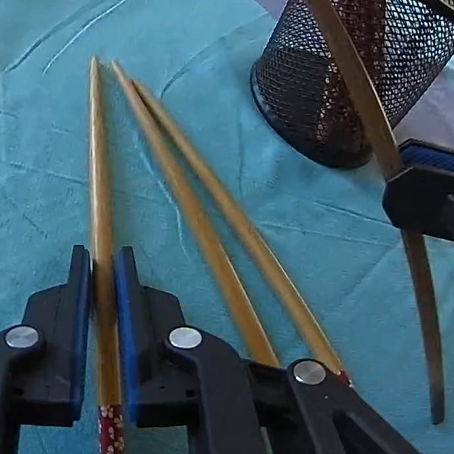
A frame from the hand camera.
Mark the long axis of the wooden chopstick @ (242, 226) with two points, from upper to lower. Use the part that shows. (133, 79) and (340, 377)
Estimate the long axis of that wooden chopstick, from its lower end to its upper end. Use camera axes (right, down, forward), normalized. (-0.57, -0.81, 0.15)
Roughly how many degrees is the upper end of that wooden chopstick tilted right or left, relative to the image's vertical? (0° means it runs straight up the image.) 35 degrees left
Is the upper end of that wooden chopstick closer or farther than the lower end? farther
